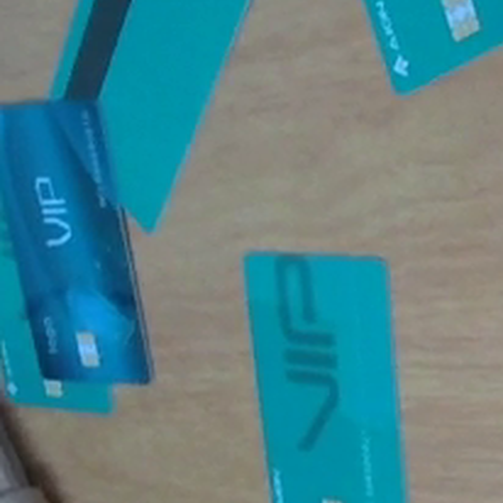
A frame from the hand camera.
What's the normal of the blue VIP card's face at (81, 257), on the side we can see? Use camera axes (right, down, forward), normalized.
(-0.77, 0.08, -0.64)

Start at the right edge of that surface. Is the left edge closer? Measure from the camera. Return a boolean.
False

